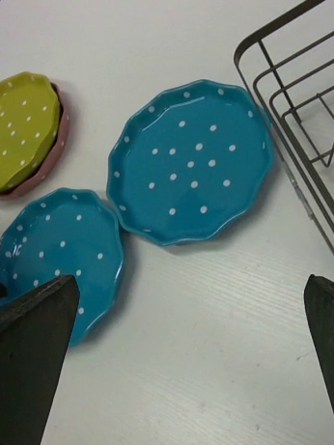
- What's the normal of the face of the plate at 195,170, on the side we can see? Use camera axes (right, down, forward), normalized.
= [-0.43, -0.32, -0.84]
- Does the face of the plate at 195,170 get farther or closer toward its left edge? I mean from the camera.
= farther
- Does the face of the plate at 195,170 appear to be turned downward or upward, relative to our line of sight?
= upward
